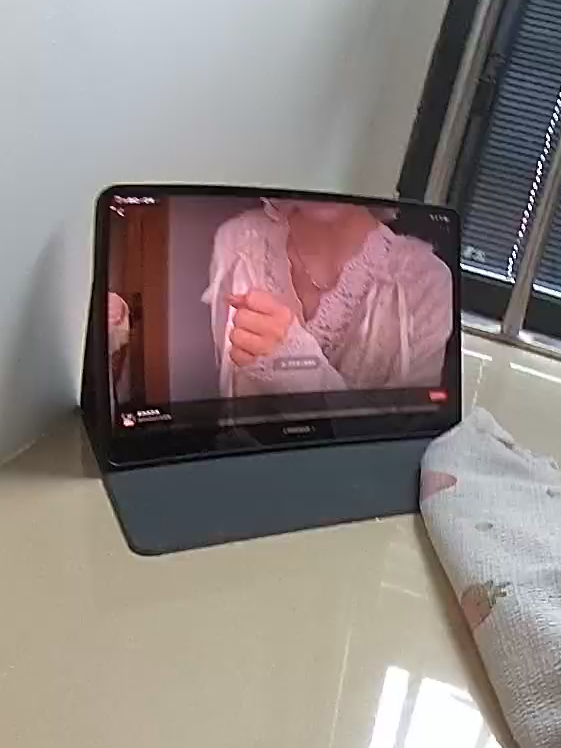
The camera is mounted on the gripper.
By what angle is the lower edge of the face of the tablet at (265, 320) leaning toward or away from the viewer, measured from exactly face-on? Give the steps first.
Normal (right, down, forward): (0.41, -0.02, -0.91)
Result: 5 deg toward the viewer
